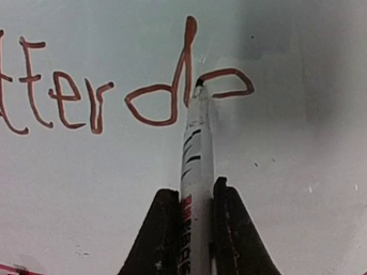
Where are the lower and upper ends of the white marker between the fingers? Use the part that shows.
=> (195, 274) and (198, 80)
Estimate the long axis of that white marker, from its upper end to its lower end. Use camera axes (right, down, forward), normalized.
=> x=-0.04, y=0.46, z=-0.89
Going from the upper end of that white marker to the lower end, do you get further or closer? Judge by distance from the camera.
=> Closer.
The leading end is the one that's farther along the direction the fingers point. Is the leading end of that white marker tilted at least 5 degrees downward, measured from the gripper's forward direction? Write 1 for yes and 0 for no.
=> 1
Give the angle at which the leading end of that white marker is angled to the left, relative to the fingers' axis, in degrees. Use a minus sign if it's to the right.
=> -1
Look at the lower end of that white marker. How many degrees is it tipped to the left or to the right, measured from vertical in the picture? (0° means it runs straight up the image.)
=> 1 degree to the left.
